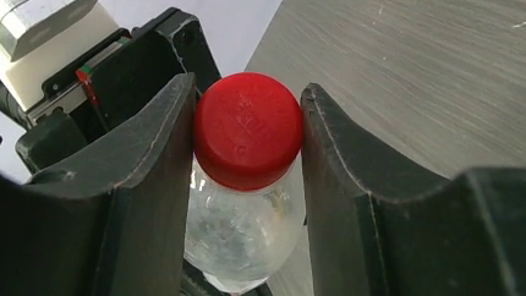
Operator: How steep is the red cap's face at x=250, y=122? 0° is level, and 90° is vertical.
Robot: 59°.
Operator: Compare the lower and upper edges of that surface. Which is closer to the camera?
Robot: The lower edge.
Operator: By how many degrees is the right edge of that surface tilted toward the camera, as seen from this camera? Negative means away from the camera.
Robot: -3
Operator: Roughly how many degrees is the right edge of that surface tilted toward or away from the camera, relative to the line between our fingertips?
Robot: Away from the camera by 3°.
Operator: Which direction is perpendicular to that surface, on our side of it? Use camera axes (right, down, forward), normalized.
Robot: [0.07, -0.31, -0.95]
